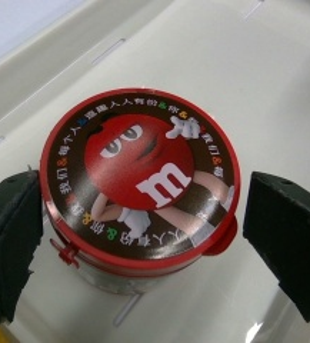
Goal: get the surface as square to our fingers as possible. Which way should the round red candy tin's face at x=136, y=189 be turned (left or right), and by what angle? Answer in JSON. {"turn": "left", "degrees": 2}
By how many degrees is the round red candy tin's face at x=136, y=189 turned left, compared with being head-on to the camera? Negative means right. -5
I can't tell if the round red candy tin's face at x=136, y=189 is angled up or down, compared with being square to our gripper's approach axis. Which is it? up
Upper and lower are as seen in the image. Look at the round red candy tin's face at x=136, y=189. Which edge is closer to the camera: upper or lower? lower
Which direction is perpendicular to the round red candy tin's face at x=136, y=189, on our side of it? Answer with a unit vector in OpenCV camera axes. (0.13, -0.45, -0.89)
